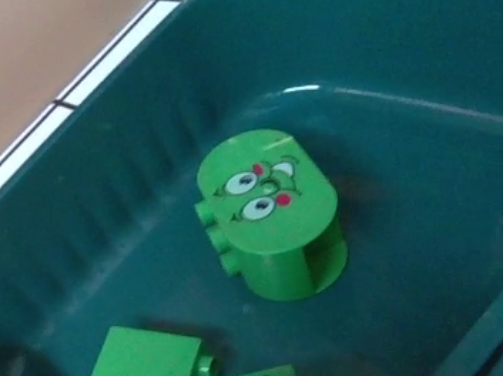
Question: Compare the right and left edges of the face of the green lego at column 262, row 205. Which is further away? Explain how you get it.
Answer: Normal (right, down, forward): [-0.24, -0.63, -0.74]
Result: left

